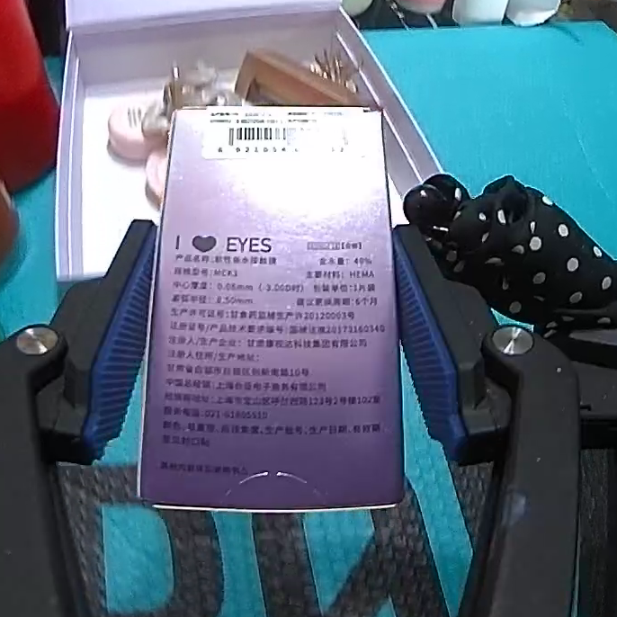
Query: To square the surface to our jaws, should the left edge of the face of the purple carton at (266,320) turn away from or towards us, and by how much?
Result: Turn it away from us by 1 degree.
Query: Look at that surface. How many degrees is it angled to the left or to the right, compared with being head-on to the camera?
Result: Right by 2 degrees.
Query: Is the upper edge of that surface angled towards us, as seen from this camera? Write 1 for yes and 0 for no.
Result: 0
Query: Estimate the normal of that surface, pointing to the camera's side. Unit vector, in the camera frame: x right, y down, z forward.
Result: (0.11, -0.21, -0.97)
